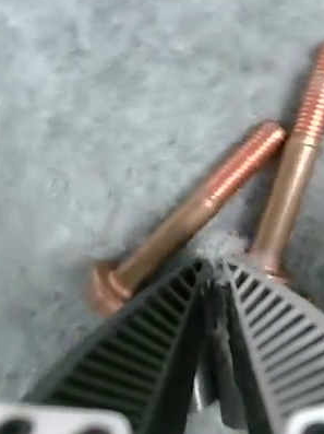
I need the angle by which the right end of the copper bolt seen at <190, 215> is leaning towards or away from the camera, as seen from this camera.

10 degrees towards

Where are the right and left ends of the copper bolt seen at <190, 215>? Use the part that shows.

<281, 127> and <94, 307>

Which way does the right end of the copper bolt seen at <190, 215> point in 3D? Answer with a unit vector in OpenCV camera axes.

(0.70, -0.68, -0.21)

